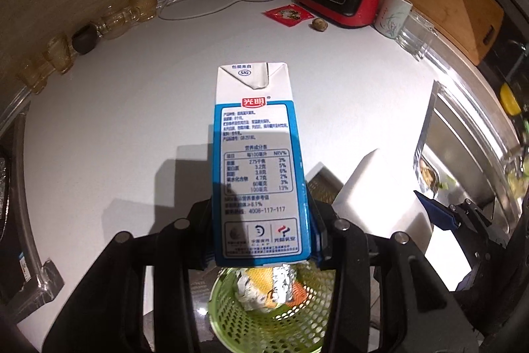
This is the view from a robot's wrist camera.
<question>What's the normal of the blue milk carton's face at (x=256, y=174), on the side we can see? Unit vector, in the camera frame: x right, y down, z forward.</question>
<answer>[0.03, -0.23, -0.97]</answer>
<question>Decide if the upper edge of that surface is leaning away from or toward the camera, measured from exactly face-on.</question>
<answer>Away.</answer>
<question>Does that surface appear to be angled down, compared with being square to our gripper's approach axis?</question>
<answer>No.</answer>
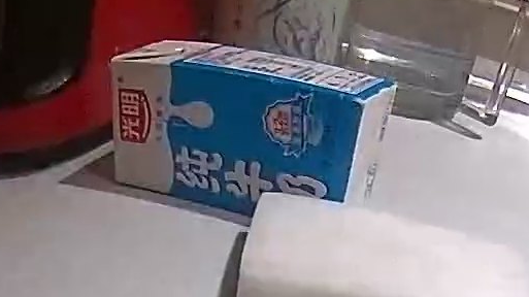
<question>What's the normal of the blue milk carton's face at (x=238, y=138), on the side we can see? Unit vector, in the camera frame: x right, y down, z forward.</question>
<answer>[-0.45, 0.31, -0.84]</answer>
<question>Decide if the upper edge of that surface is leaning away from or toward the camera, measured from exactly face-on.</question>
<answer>Toward.</answer>
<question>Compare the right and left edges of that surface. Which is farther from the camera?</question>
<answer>The left edge.</answer>
